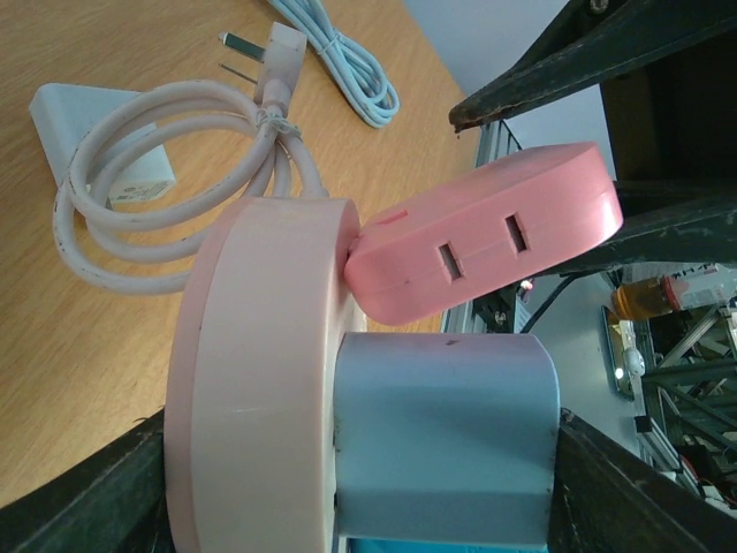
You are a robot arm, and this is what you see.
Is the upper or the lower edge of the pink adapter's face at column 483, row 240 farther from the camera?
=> lower
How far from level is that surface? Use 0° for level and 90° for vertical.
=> 62°
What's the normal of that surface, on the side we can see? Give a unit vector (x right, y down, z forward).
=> x=-0.08, y=0.25, z=-0.97
